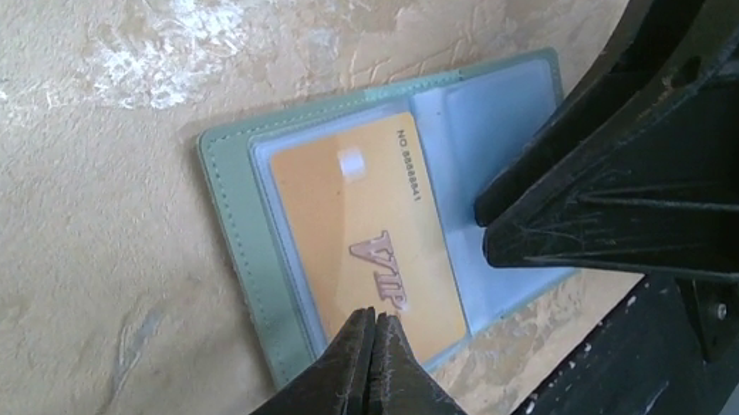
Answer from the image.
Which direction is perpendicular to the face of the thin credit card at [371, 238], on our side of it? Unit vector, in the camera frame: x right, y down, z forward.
(0.50, 0.03, -0.87)

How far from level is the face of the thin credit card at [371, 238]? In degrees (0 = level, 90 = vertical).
3 degrees

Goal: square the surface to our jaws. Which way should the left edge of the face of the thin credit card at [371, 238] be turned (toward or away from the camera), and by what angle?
Turn it 33 degrees away from the camera

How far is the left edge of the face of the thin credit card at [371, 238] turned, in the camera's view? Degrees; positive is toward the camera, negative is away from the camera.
30

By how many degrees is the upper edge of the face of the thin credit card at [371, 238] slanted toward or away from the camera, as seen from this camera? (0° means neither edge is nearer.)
5 degrees toward

